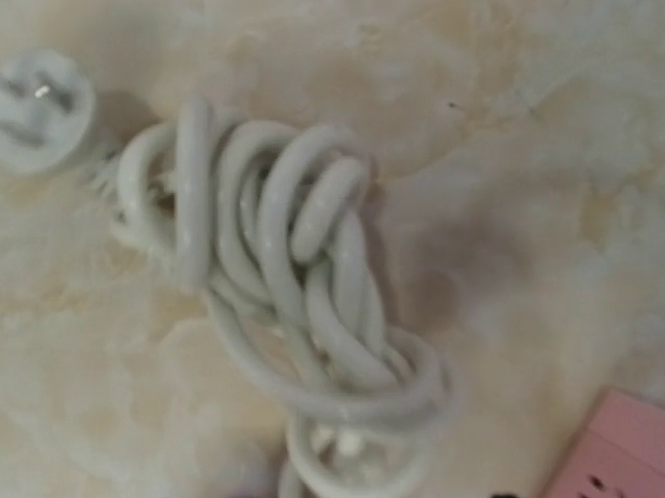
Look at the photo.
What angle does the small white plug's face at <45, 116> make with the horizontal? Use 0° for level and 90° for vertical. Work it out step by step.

Normal (right, down, forward): (0.13, -0.01, -0.99)
Up: (0.05, -0.03, -1.00)
Result: 5 degrees.

